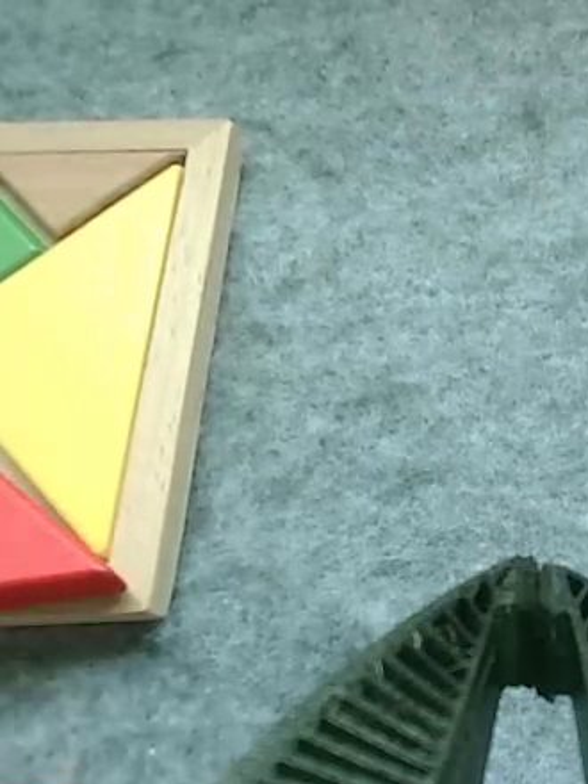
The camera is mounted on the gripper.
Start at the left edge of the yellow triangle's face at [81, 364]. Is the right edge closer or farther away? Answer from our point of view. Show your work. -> Normal (right, down, forward): [-0.27, -0.44, -0.86]
Result: closer
